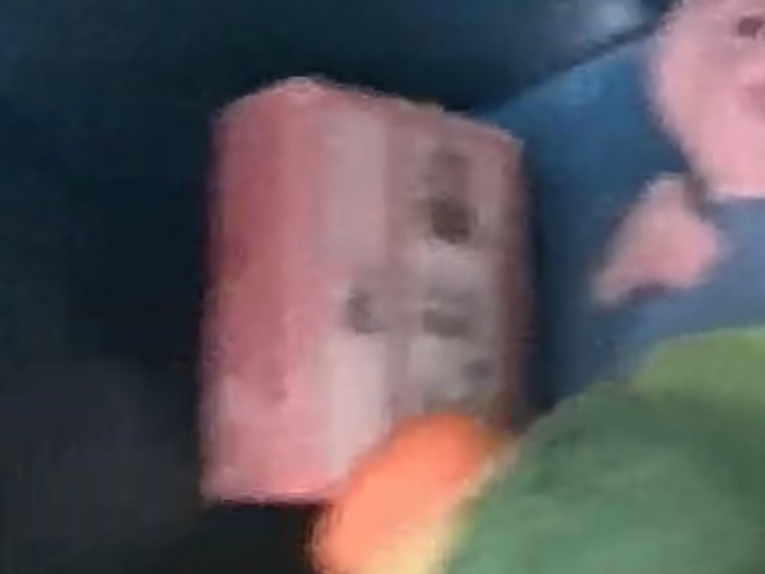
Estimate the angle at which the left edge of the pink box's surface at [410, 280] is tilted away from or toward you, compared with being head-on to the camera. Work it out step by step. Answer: Normal (right, down, forward): (0.62, -0.14, -0.77)
Result: toward by 40 degrees
